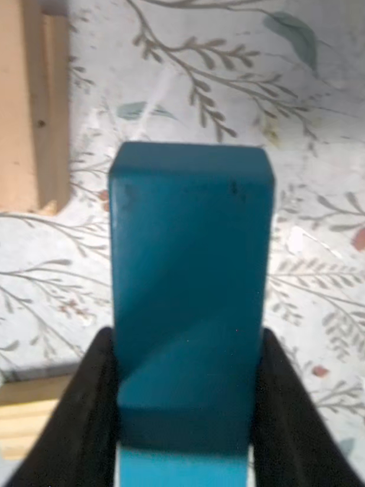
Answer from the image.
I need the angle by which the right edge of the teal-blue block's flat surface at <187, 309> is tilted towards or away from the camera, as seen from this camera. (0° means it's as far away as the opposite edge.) 3° towards the camera.
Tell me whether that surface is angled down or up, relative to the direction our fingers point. Up.
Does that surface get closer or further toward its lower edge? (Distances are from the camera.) Further.
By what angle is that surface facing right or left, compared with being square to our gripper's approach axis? 3° left.
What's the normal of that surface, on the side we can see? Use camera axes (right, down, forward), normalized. (-0.06, 0.52, -0.85)
